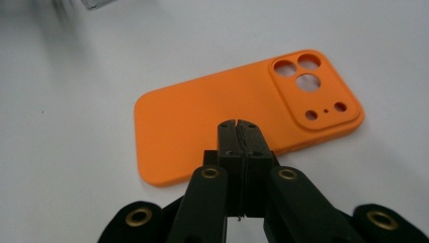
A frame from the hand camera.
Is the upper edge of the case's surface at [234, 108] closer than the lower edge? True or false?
false
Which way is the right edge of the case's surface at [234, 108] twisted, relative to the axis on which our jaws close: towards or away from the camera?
towards
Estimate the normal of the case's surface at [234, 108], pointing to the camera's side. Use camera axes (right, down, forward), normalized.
[-0.14, -0.49, -0.86]
